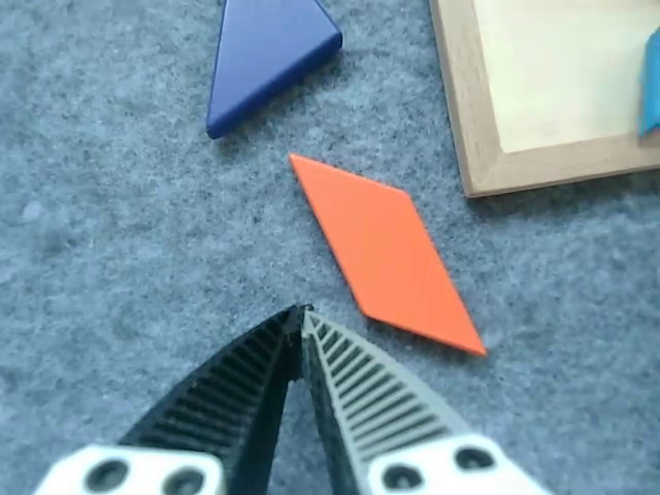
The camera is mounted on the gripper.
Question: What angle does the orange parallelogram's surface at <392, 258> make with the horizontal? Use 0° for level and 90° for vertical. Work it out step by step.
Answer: Normal (right, down, forward): (-0.03, -0.05, -1.00)
Up: (-0.04, -0.03, -1.00)
Result: 2°

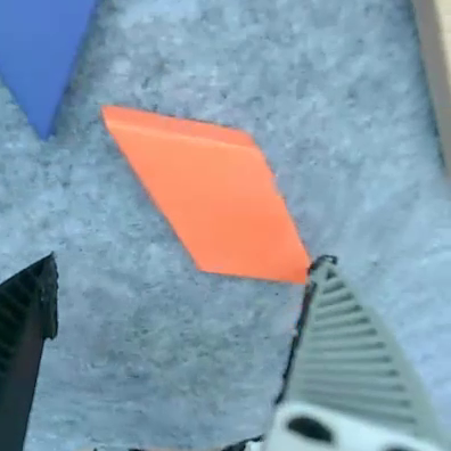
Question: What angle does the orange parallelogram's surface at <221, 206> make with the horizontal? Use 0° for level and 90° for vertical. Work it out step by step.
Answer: Normal (right, down, forward): (0.26, 0.61, -0.75)
Up: (0.26, 0.61, -0.75)
Result: 0°

